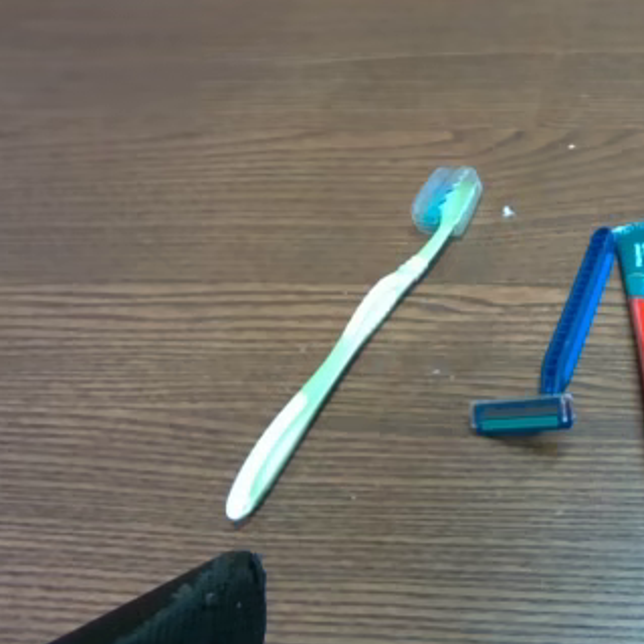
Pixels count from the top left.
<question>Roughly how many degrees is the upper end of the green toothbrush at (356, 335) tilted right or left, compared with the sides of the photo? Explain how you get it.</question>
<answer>Ends: upper (477, 172); lower (224, 516)
Result: 36 deg right</answer>
